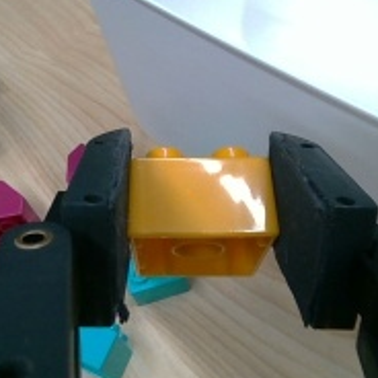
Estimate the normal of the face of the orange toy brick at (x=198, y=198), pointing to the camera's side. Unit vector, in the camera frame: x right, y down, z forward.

[0.06, -0.43, -0.90]

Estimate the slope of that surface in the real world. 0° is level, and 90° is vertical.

16 degrees

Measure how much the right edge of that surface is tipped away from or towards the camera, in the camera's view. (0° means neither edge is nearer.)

Away from the camera by 5 degrees

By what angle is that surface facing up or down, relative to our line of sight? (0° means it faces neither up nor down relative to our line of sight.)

Up by 24 degrees

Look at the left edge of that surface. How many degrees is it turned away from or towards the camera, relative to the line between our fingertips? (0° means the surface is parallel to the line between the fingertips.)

0 degrees

